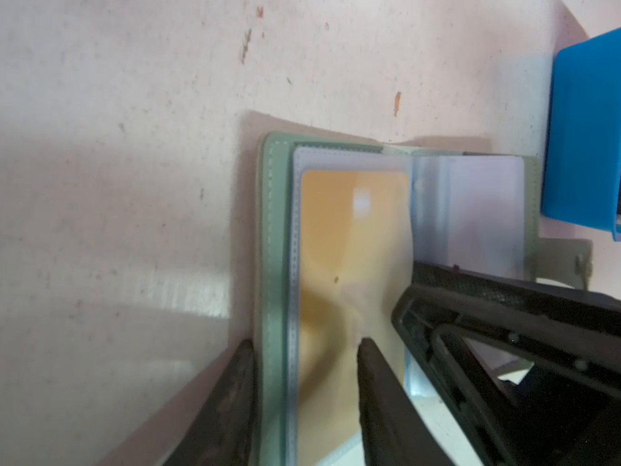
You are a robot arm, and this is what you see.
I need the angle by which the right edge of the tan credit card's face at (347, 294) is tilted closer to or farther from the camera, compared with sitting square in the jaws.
Farther from the camera by 34°
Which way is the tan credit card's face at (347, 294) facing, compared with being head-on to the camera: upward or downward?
Downward
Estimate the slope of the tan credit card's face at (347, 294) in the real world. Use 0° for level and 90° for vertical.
0°
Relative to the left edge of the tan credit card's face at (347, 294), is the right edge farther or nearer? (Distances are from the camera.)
Farther
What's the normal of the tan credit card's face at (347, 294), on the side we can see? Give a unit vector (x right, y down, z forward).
[0.57, 0.18, -0.80]
